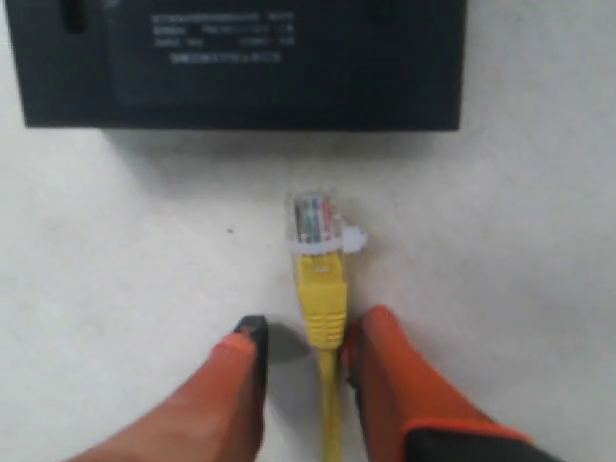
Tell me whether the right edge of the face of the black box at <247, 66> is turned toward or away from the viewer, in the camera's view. toward
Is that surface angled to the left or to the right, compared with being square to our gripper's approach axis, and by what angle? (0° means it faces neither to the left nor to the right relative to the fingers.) 7 deg left
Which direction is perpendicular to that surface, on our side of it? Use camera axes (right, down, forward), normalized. (-0.13, 0.33, -0.94)
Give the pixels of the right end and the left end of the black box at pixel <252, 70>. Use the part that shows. <463, 74> and <14, 65>
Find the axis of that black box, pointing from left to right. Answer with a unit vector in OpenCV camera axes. (0.99, 0.05, -0.12)
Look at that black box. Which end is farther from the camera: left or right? left
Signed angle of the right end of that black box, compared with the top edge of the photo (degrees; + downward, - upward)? 1
